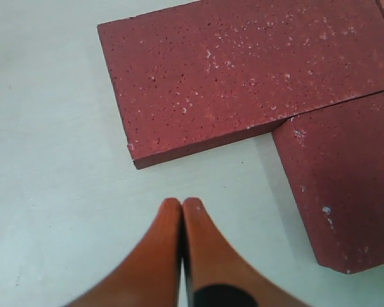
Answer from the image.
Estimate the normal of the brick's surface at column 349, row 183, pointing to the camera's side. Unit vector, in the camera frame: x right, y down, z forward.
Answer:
x=0.01, y=-0.17, z=-0.99
